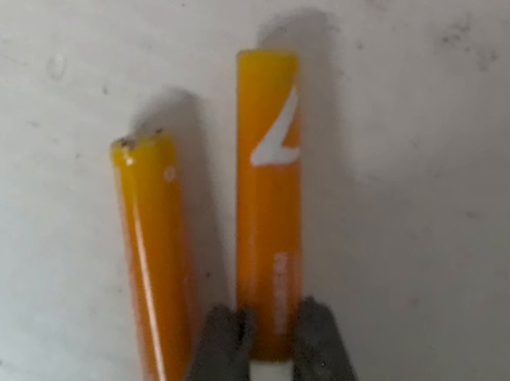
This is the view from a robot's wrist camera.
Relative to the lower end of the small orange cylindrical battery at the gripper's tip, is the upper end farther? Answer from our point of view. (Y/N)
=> N
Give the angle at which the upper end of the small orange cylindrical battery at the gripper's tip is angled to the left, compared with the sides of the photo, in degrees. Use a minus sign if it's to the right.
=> 0
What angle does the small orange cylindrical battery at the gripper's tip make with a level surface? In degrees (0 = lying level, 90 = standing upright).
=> 2 degrees.
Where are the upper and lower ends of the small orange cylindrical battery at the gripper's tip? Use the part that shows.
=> (269, 50) and (270, 361)
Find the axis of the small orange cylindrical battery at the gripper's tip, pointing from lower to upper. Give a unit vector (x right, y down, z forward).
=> x=0.00, y=-0.97, z=-0.24
